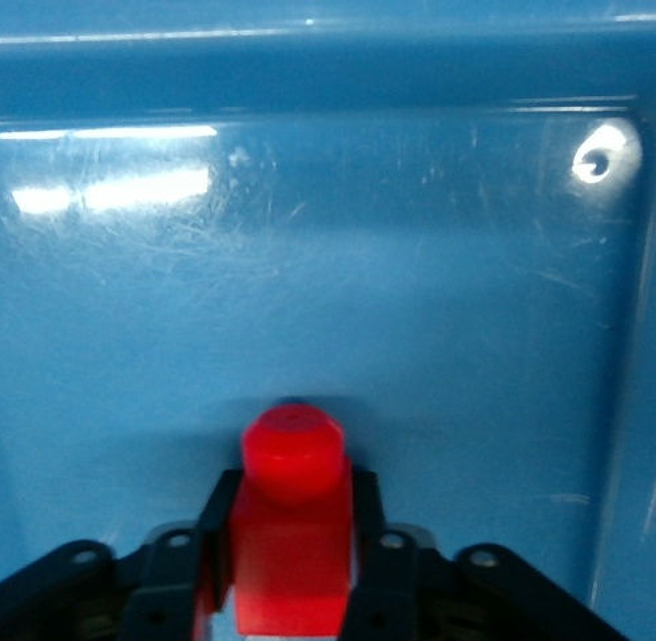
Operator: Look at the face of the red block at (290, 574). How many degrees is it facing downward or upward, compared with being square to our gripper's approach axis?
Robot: Down by 7 deg
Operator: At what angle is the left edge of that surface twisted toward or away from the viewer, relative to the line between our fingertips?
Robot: Away by 2 deg
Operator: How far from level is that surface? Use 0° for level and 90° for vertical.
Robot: 5 deg
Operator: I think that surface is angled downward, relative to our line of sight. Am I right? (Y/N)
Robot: Y
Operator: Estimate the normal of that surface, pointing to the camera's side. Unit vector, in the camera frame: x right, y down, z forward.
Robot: (-0.03, 0.20, -0.98)
